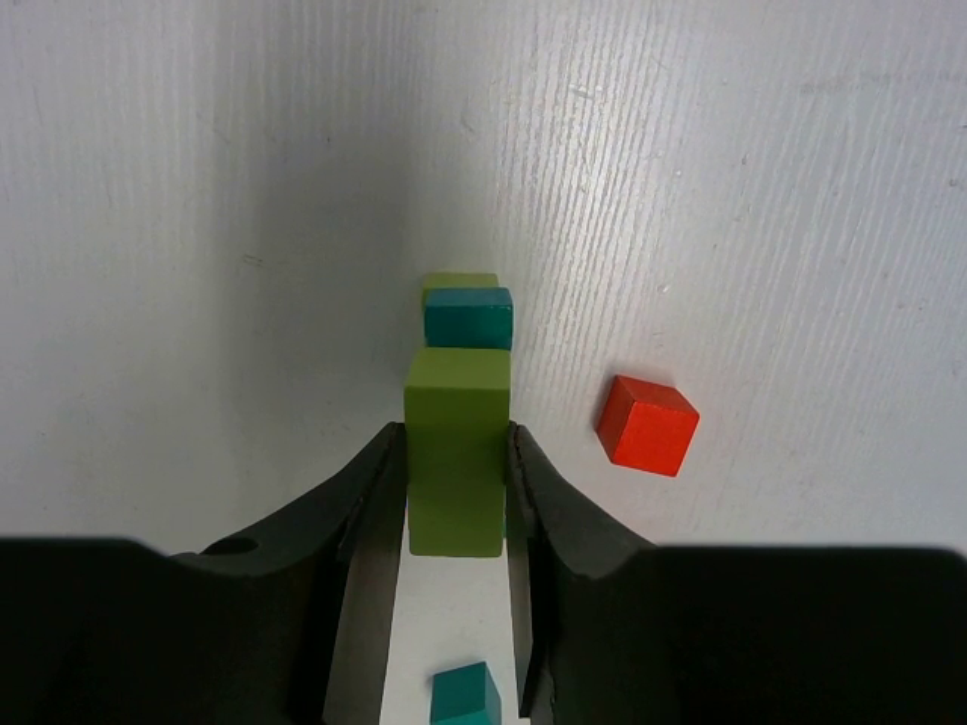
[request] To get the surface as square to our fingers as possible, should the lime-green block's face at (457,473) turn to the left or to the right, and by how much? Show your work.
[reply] Normal (right, down, forward): x=0.00, y=0.37, z=-0.93
Fingers: x=0.01, y=-0.77, z=0.64
Result: 0°
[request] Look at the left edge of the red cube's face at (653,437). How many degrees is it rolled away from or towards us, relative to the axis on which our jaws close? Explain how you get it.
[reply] Normal (right, down, forward): x=-0.01, y=0.31, z=-0.95
Line between the fingertips: x=1.00, y=0.01, z=0.00
Result: 0°
